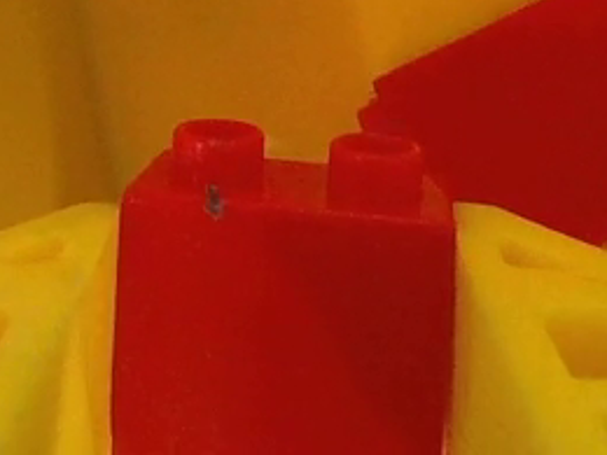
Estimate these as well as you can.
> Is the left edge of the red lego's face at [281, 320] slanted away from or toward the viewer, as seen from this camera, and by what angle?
away from the viewer by 5°
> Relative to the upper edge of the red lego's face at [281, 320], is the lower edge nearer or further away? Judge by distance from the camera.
further away
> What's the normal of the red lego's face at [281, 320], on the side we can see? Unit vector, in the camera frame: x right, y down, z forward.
(-0.05, 0.35, -0.94)
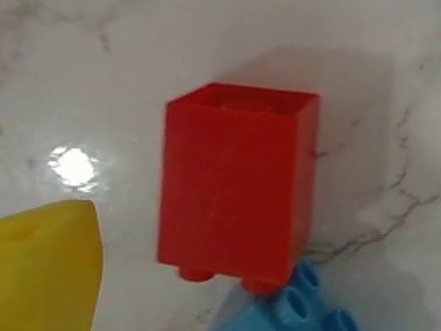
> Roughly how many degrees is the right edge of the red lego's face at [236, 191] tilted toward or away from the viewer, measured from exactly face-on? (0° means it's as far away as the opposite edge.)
toward the viewer by 16°
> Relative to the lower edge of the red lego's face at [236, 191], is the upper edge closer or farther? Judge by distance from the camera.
closer
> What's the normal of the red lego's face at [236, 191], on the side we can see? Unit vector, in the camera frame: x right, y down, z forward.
(-0.30, 0.25, -0.92)
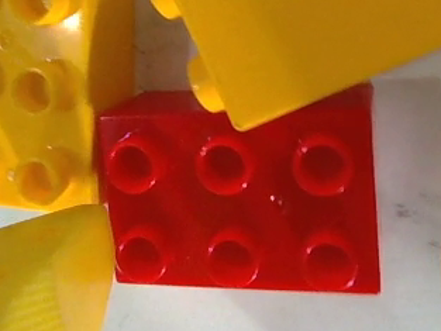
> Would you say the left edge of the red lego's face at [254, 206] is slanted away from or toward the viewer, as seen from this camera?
away from the viewer
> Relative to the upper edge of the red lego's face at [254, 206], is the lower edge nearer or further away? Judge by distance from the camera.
further away
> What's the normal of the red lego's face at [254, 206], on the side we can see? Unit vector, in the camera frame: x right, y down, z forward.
(-0.28, 0.37, -0.88)
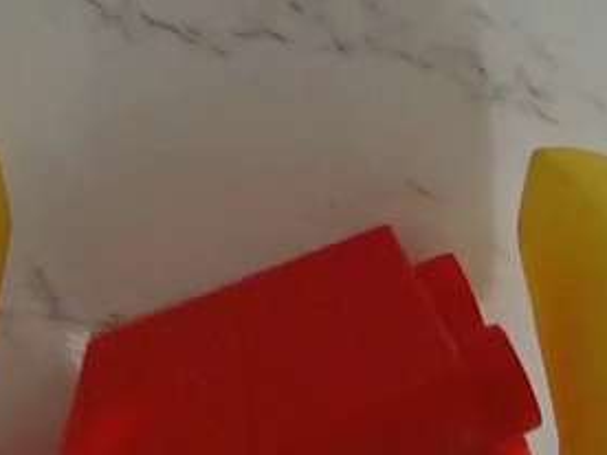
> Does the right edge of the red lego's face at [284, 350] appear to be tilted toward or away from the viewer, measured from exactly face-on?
toward the viewer
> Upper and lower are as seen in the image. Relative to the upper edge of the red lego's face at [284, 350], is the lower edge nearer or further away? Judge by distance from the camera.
nearer
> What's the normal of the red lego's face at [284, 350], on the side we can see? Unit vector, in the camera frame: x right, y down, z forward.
(-0.31, -0.85, -0.42)
